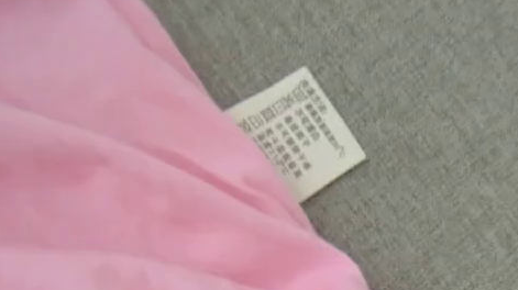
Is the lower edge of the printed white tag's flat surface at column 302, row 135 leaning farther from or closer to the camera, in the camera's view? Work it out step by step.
Normal (right, down, forward): x=-0.03, y=-0.38, z=-0.93
Result: Closer to the camera

